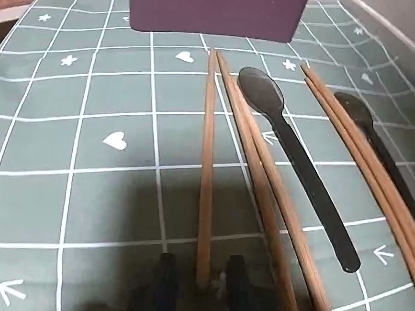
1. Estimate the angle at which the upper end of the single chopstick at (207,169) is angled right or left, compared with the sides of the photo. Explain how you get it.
Ends: upper (211,48); lower (202,290)
Result: 2° right
